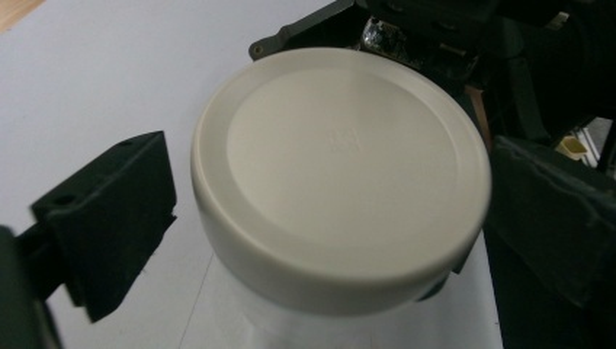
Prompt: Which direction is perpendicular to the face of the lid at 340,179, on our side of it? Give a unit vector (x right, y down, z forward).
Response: (0.06, -0.54, -0.84)

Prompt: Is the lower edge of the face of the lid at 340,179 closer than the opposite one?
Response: Yes.

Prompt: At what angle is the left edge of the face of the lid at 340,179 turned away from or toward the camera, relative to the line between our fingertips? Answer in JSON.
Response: {"direction": "toward", "degrees": 4}

